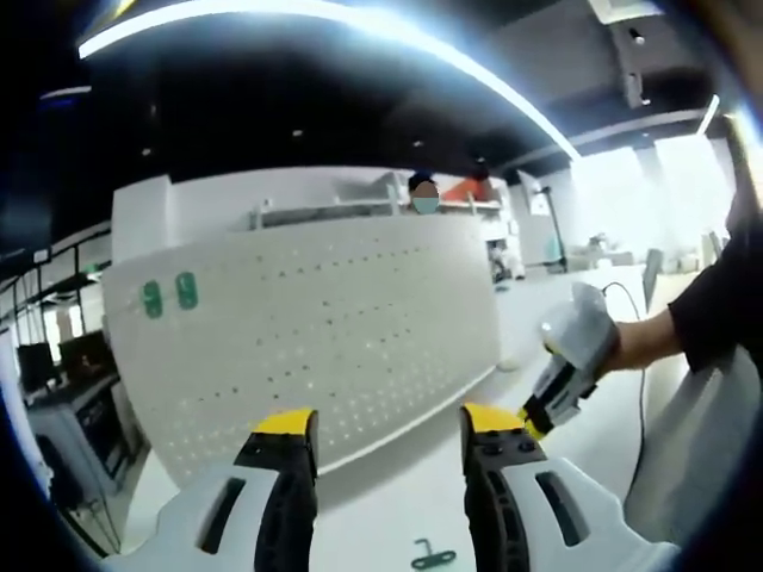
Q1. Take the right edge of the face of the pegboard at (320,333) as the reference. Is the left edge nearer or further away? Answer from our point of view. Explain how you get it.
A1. Normal (right, down, forward): x=0.53, y=-0.06, z=-0.85
Result: nearer

